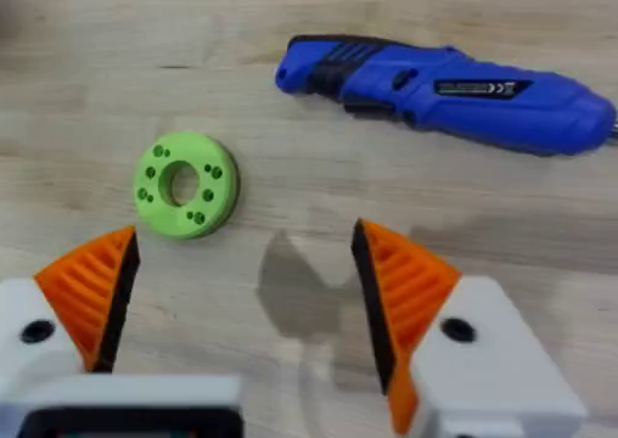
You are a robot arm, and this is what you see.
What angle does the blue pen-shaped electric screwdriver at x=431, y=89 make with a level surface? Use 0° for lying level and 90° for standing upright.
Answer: 1 deg
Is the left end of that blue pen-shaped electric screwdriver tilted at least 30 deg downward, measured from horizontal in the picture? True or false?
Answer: false
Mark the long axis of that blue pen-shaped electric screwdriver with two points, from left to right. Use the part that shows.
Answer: x=281, y=53 and x=617, y=134
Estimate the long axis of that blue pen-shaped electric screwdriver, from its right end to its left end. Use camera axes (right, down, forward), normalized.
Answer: (-0.90, -0.36, 0.24)
